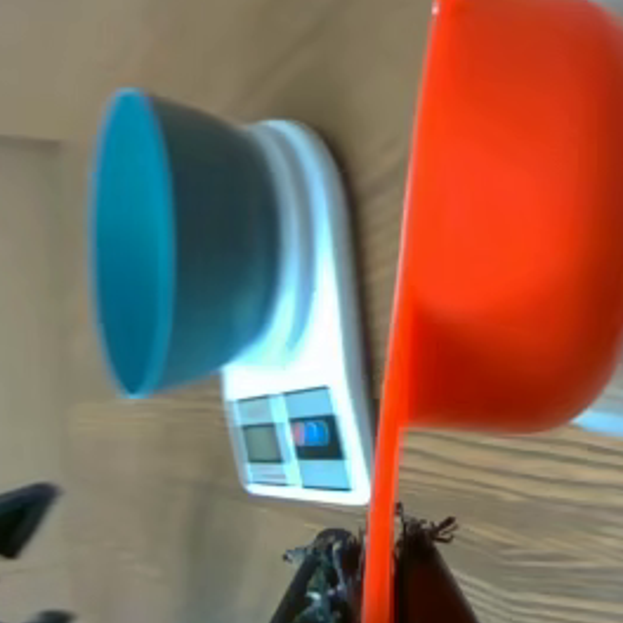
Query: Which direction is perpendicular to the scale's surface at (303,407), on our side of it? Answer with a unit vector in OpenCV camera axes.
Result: (-0.87, 0.13, -0.48)
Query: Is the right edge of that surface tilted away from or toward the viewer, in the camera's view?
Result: Toward the viewer.
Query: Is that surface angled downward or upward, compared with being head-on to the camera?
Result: Downward.
